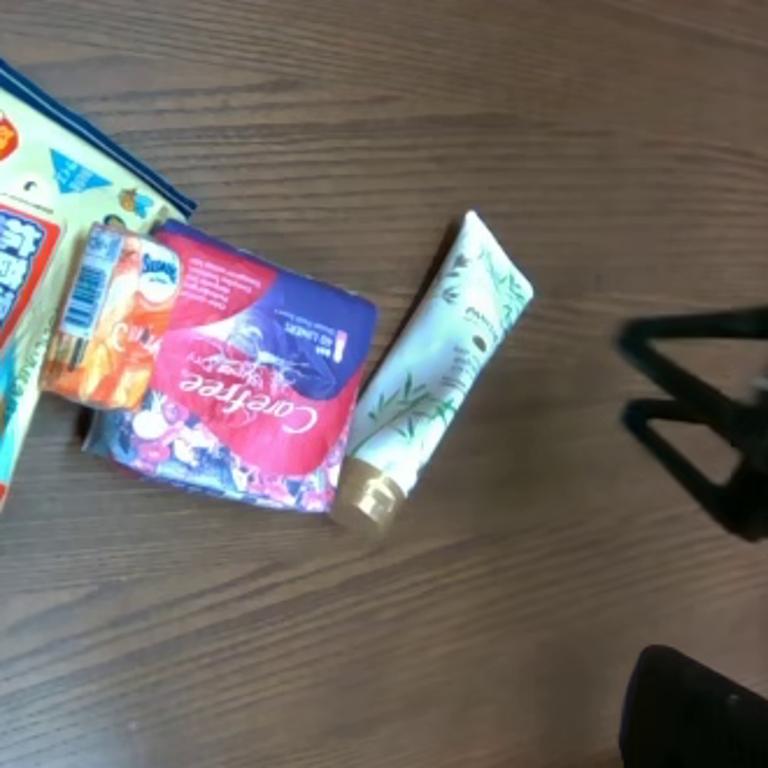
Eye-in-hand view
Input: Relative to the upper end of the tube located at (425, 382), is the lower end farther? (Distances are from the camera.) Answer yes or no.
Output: No.
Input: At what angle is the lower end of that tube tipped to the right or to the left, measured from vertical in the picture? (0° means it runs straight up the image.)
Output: Left by 30 degrees.
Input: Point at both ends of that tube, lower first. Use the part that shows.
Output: (343, 524) and (513, 230)
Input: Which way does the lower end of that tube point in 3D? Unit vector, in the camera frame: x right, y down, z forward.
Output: x=-0.44, y=0.75, z=-0.49
